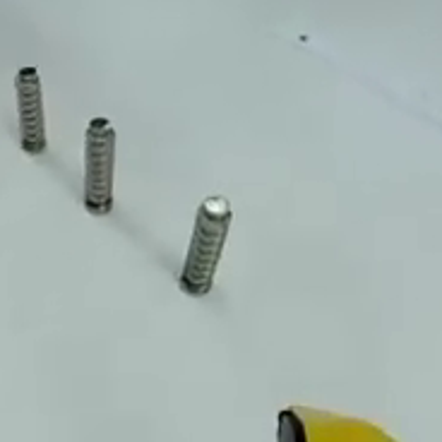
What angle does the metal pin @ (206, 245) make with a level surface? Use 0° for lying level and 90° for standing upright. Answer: 90 degrees.
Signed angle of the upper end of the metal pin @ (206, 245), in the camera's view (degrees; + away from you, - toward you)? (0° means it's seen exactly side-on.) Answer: -48
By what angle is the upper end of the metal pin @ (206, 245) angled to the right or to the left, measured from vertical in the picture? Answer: Right by 16 degrees.
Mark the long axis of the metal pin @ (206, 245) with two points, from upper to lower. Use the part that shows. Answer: (219, 196) and (192, 293)
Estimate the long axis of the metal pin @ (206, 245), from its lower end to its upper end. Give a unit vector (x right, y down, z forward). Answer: [0.20, -0.69, -0.70]
